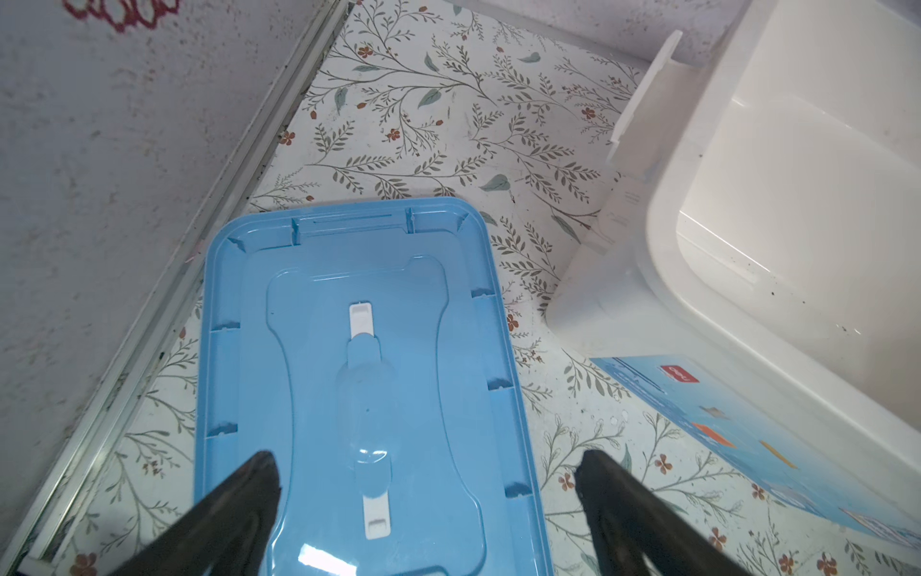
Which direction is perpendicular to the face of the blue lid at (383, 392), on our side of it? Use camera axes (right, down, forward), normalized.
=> [0.15, -0.28, -0.95]
